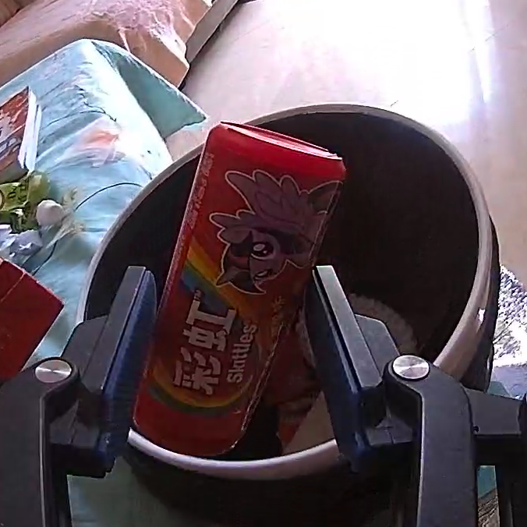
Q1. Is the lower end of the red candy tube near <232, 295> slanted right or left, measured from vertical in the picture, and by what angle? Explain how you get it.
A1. Ends: lower <185, 455>; upper <276, 132>
Result: left by 16°

